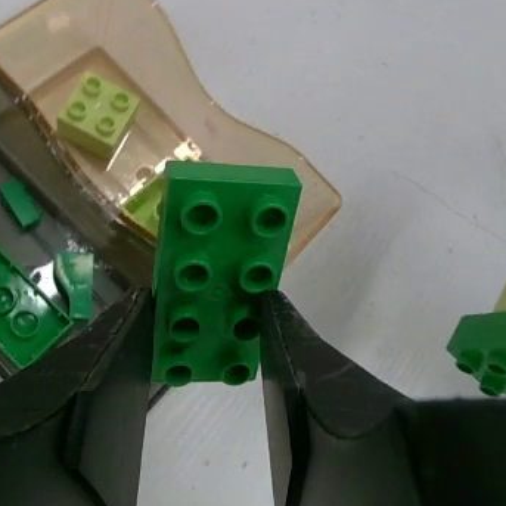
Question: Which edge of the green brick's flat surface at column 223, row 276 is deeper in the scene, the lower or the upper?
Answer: lower

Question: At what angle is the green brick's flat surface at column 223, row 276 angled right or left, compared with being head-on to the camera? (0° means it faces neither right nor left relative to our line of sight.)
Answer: 7° right

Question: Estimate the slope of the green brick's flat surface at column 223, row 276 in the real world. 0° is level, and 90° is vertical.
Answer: 46°

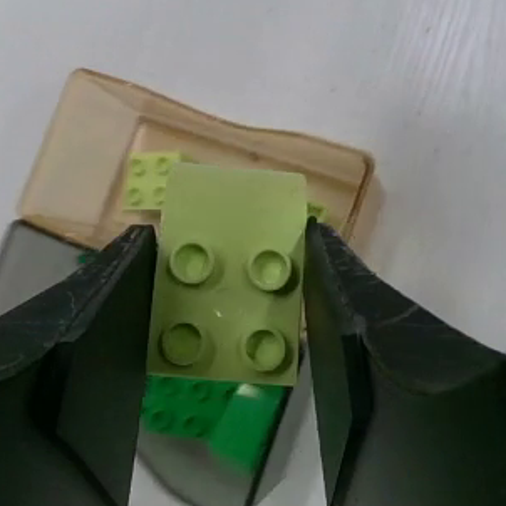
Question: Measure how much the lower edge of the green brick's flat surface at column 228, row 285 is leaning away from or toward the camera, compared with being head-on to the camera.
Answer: 5° toward

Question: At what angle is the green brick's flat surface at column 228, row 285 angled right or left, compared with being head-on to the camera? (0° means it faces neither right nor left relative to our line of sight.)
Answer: 0°

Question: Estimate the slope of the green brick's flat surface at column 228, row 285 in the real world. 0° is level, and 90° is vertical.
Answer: 21°

